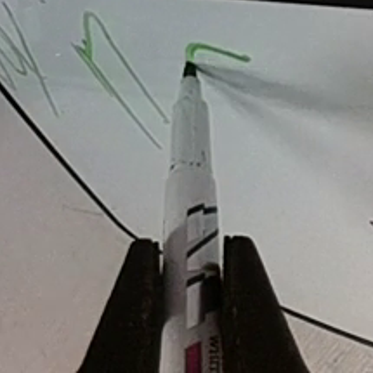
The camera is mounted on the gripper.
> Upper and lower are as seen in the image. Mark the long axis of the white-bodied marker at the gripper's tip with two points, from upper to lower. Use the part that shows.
(190, 63) and (190, 372)
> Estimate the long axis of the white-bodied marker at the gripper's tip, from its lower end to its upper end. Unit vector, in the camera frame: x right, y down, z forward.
(0.01, -0.64, 0.77)
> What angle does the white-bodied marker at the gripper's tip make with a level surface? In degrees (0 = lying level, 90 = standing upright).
27 degrees
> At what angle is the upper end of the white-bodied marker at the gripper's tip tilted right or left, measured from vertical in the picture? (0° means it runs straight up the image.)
0 degrees
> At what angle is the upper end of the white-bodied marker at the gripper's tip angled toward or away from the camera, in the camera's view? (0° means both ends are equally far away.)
away from the camera by 51 degrees
